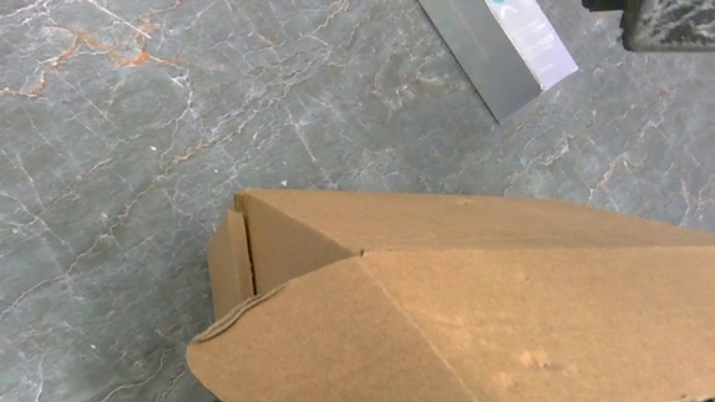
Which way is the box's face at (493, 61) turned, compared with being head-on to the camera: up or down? down
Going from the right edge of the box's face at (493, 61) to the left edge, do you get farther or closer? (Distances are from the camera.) farther
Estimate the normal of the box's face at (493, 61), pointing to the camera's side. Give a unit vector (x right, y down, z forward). (-0.68, 0.44, -0.58)
